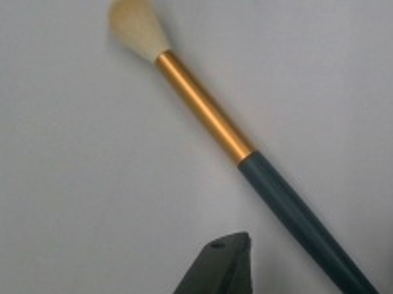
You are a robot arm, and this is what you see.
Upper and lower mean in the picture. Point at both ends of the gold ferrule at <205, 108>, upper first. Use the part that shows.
<161, 53> and <245, 157>
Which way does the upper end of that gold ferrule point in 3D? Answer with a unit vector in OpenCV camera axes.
x=-0.60, y=-0.75, z=0.29
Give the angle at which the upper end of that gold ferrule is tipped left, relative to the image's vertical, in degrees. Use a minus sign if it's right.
39
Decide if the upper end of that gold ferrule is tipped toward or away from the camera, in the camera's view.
away
